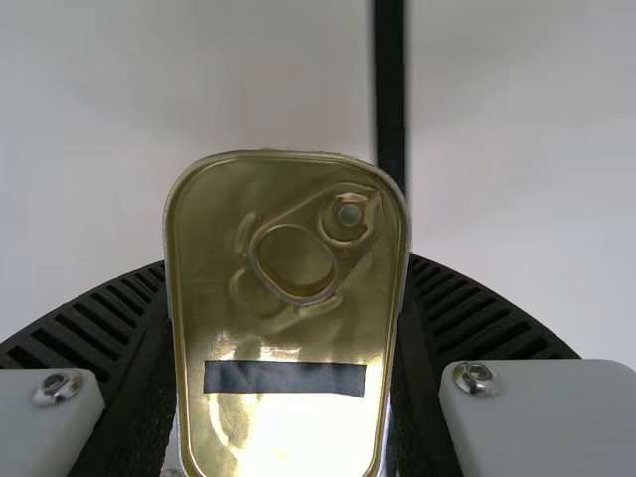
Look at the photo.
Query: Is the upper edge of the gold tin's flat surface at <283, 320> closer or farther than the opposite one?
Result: Closer
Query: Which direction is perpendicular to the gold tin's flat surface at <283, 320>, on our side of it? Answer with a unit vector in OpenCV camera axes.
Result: x=0.02, y=0.17, z=-0.98
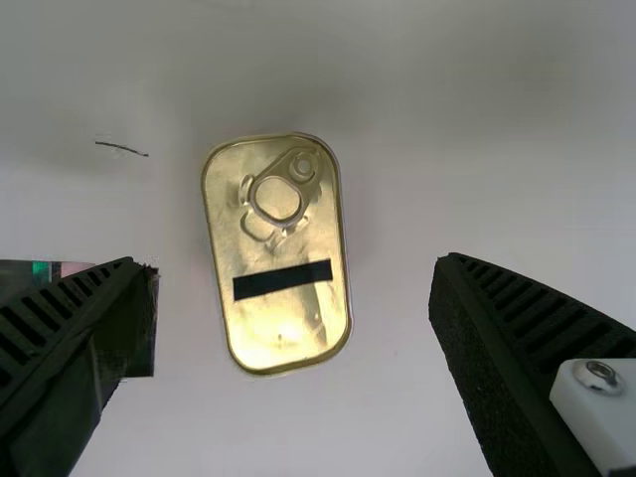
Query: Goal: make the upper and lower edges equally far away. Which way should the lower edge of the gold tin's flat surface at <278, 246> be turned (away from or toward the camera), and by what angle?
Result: Turn it 15 deg toward the camera
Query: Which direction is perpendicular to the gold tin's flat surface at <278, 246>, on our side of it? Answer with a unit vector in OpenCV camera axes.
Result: x=0.15, y=0.23, z=-0.96
